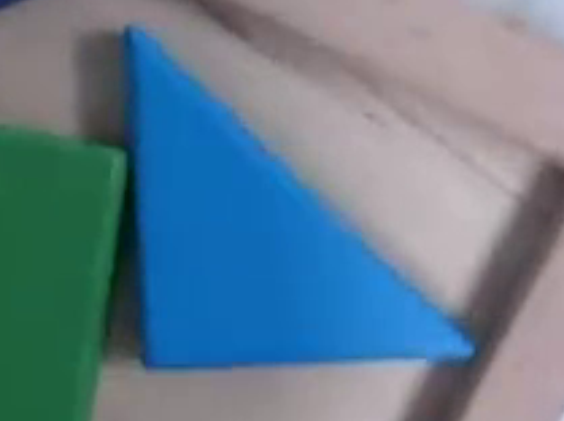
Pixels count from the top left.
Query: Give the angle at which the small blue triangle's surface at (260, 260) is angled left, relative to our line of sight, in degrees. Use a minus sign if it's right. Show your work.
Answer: Normal (right, down, forward): x=0.03, y=-0.02, z=-1.00
Result: 0
